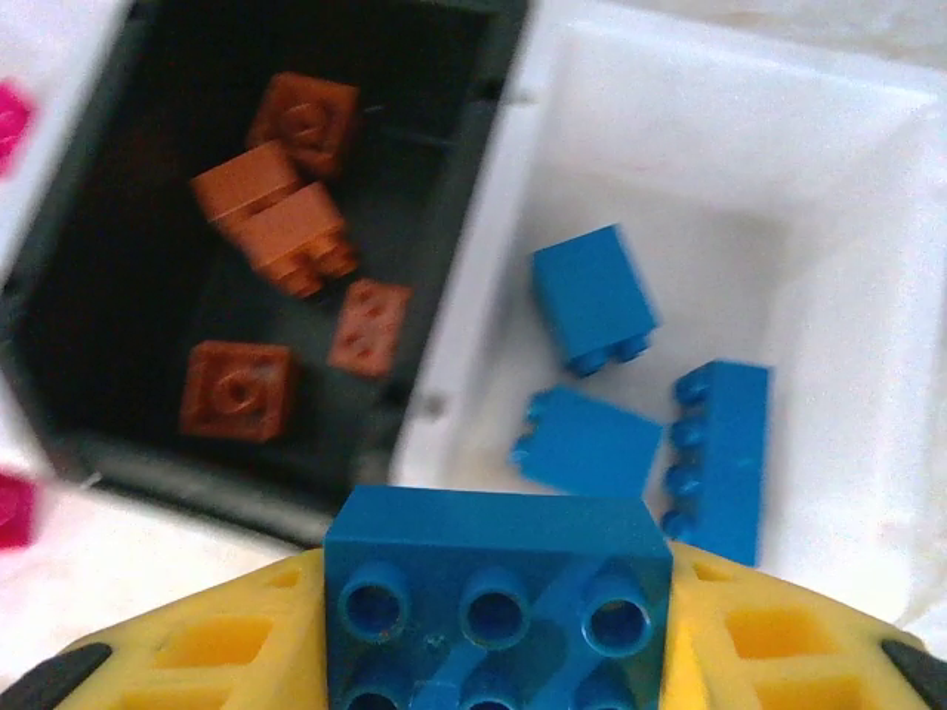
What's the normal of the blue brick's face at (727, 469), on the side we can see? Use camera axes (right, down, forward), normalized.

[-0.04, -0.20, -0.98]

